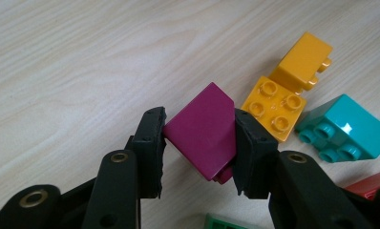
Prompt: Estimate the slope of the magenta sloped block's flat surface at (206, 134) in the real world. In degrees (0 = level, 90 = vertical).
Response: 7 deg

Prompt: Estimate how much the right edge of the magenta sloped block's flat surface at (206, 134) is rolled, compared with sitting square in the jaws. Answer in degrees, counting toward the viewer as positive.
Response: 6

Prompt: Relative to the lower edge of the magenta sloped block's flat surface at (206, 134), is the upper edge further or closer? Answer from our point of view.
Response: further

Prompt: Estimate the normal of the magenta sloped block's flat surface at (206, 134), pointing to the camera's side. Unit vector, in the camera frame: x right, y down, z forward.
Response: x=-0.05, y=-0.37, z=-0.93

